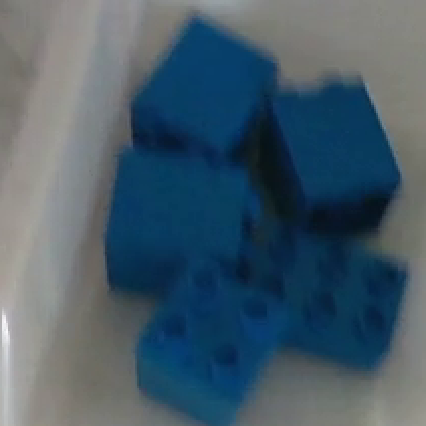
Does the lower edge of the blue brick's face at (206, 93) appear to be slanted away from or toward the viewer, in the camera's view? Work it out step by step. Normal (right, down, forward): [0.06, -0.49, -0.87]
Result: toward
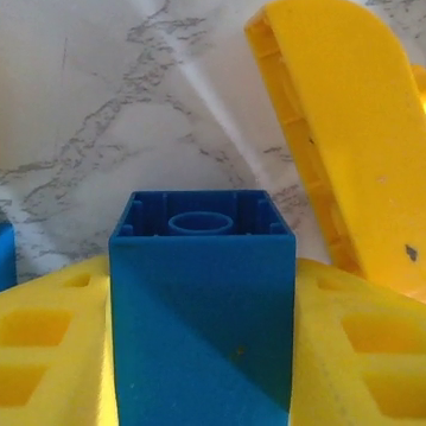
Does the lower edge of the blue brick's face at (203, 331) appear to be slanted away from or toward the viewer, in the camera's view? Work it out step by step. Normal (right, down, forward): [0.04, 0.25, -0.97]
Result: away
